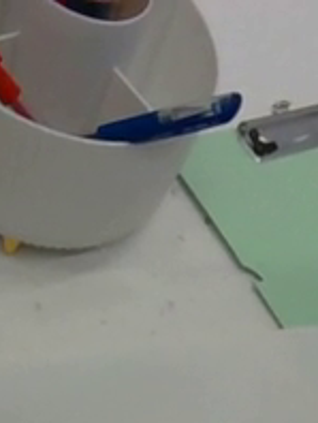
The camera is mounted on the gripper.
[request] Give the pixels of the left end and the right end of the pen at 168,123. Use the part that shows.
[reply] 92,138 and 243,108
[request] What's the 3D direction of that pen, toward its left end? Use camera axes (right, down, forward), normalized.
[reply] x=-0.90, y=0.14, z=0.40
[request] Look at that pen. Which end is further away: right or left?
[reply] Left
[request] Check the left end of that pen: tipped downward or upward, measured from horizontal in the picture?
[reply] Down
